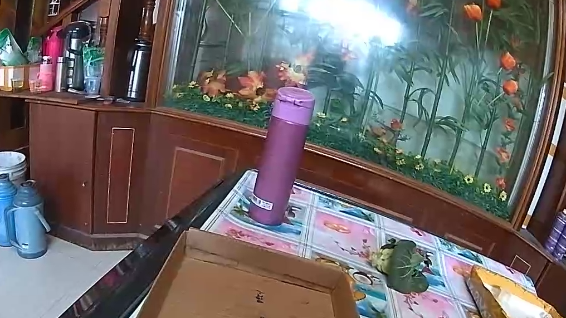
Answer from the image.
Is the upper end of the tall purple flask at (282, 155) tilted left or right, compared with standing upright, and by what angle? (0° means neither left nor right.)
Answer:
Left by 1 deg
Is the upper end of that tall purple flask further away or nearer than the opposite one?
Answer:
Nearer
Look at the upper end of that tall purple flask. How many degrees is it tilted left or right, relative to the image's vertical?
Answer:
Right by 14 deg
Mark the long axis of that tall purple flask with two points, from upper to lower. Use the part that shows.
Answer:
(298, 86) and (263, 224)
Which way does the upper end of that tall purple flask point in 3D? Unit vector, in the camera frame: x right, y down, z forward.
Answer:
(0.25, -0.94, -0.23)
